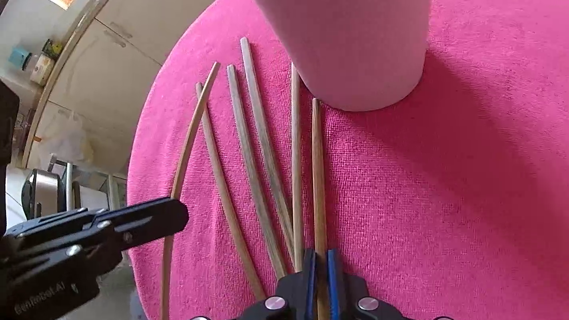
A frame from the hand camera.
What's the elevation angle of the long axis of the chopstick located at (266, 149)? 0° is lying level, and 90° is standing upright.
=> 2°
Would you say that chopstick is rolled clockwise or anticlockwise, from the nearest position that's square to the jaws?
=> anticlockwise
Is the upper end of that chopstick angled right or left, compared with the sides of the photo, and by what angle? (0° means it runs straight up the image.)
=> left by 13°
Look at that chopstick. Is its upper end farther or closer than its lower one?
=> farther
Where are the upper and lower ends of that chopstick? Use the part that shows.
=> (243, 37) and (296, 260)
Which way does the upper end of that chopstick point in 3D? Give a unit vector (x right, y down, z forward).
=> (-0.24, -0.90, 0.37)
